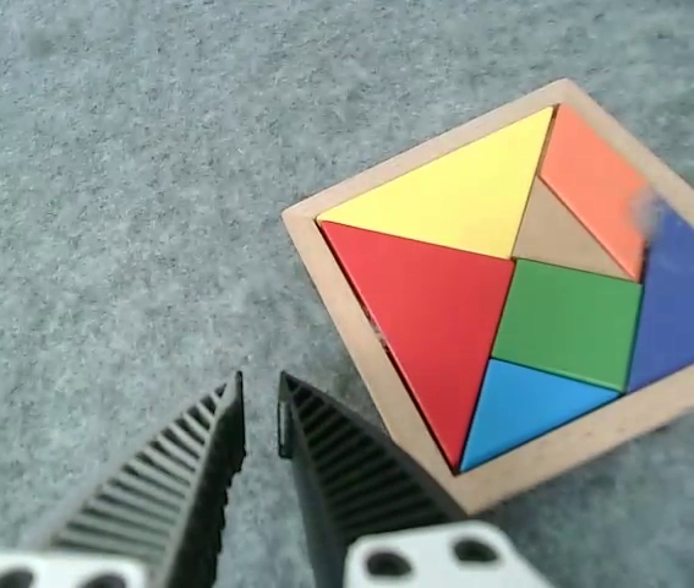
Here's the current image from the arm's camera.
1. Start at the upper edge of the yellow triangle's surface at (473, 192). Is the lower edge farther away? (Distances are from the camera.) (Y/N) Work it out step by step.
Normal (right, down, forward): [-0.12, -0.43, -0.89]
Result: N
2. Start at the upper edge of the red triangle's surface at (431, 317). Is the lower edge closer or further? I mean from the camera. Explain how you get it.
Normal (right, down, forward): [-0.11, -0.40, -0.91]
Result: Closer
